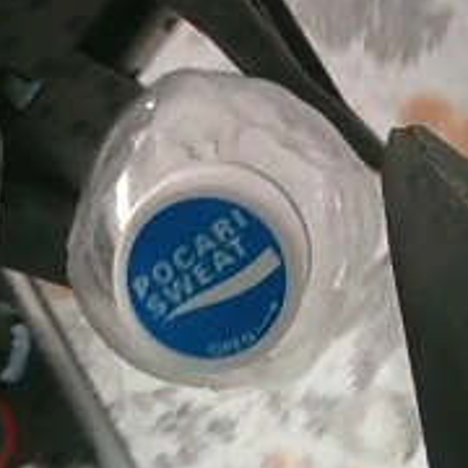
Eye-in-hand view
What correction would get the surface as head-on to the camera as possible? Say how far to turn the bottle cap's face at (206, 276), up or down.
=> Turn it 11° up
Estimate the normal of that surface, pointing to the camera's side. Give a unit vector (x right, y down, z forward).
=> (0.02, 0.15, -0.99)
